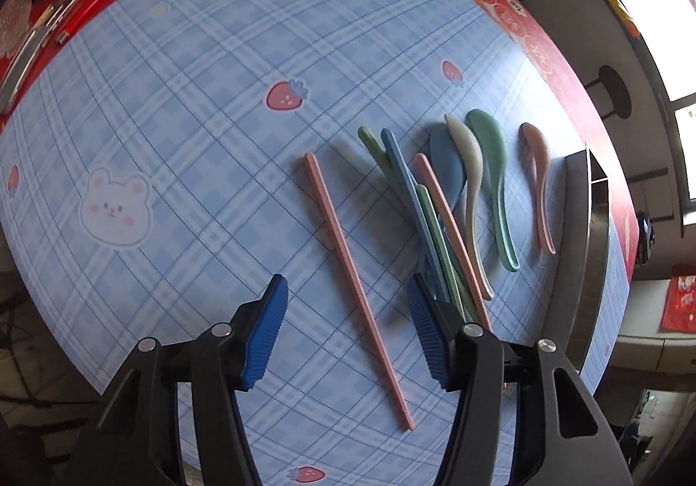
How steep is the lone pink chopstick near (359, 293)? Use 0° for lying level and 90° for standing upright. 1°
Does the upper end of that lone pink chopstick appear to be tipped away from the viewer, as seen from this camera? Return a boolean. false
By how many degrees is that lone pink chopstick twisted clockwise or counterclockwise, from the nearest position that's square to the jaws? counterclockwise by 21°
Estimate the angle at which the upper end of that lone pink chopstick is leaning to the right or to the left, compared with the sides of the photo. to the left by 21°
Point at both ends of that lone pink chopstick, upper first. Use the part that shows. (307, 152) and (413, 429)
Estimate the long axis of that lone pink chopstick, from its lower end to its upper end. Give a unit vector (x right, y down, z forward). (-0.34, -0.93, -0.13)
